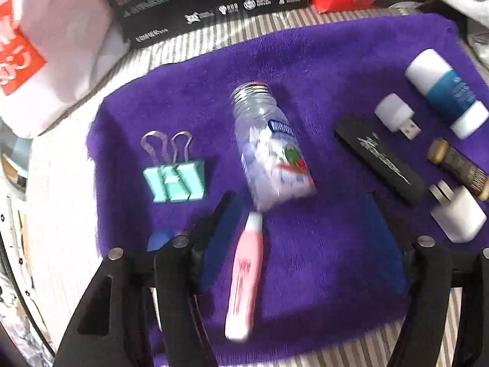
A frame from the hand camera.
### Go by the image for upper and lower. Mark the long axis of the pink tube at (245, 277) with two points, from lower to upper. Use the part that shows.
(237, 341) and (256, 212)

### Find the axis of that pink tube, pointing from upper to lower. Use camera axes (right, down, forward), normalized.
[-0.21, 0.94, -0.26]

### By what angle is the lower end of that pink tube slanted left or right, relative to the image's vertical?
Left by 8°

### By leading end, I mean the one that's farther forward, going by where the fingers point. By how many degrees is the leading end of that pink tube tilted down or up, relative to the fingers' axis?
Up by 45°

